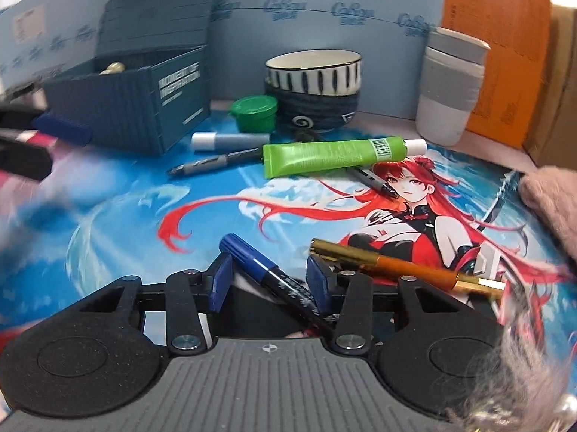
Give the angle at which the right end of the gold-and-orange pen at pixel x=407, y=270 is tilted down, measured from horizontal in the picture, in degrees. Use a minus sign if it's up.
14
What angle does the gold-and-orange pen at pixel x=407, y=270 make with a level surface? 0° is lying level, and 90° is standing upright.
2 degrees
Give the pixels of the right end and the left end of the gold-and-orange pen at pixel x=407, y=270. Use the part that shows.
x=502, y=292 and x=310, y=245
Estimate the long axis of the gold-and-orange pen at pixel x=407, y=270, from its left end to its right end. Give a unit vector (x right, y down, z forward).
(0.95, 0.27, -0.15)
